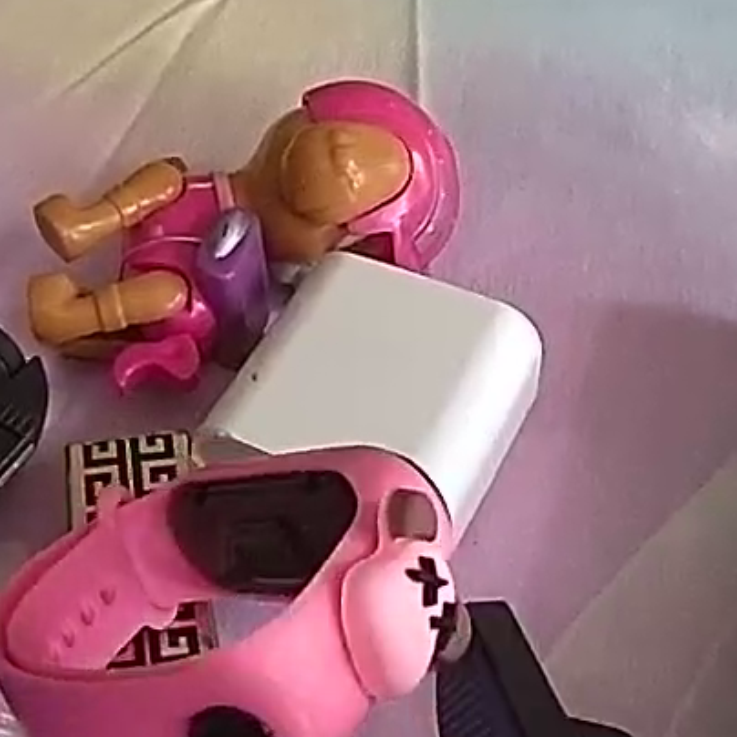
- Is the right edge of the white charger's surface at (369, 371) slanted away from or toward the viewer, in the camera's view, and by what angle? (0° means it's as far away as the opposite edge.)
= 2° away
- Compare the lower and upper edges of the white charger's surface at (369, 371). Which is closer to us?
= lower
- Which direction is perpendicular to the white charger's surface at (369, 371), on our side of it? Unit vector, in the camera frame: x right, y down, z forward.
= [0.02, -0.59, -0.81]
